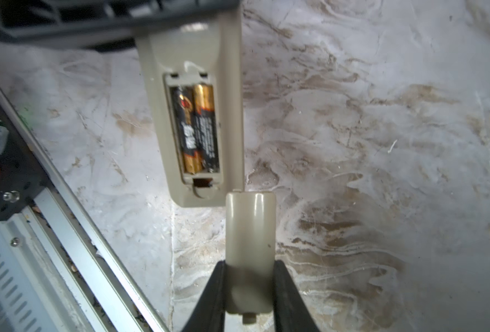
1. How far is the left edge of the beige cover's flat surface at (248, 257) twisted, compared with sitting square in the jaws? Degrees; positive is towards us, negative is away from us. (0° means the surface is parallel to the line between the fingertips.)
-1
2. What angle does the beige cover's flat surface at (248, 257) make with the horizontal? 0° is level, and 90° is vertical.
15°.
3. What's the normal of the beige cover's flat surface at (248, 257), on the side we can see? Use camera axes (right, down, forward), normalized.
[-0.03, 0.07, -1.00]
